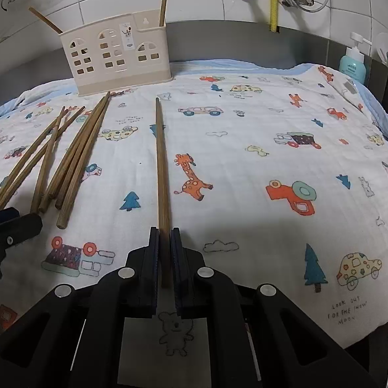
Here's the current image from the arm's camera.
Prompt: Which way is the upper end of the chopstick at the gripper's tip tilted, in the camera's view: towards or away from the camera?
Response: Away.

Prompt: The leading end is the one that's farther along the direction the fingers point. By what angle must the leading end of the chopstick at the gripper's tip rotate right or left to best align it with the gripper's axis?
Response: Turn it 2 degrees right.

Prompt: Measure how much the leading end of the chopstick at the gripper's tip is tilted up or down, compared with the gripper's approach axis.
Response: 32 degrees up.

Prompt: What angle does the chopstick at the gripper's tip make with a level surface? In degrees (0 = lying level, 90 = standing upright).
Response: 1 degree.

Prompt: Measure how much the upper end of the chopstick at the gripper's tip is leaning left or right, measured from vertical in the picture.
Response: 2 degrees left.

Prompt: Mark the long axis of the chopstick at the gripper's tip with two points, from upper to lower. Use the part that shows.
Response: 158,97 and 166,287

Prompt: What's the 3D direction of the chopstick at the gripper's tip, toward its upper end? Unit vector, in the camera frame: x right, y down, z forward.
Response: (-0.13, -0.76, 0.63)

